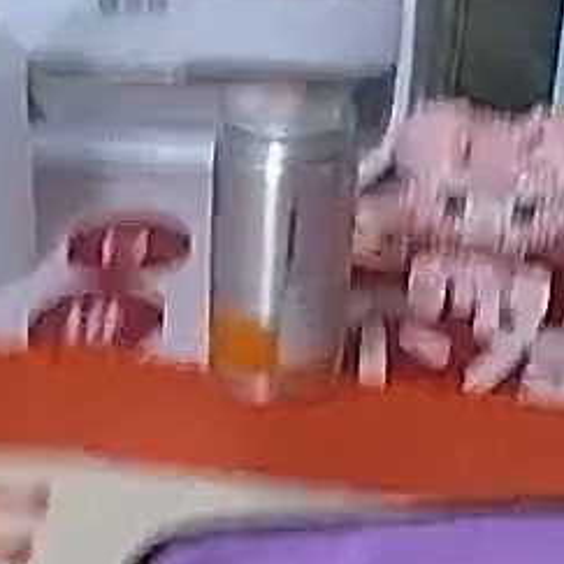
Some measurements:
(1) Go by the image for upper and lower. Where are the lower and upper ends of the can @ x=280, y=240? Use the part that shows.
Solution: x=270, y=396 and x=290, y=85
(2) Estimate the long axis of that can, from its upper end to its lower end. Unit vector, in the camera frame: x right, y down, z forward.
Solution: (-0.06, 0.93, 0.37)
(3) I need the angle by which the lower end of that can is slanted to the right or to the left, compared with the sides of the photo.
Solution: To the left by 4 degrees.
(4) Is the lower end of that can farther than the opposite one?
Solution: Yes.
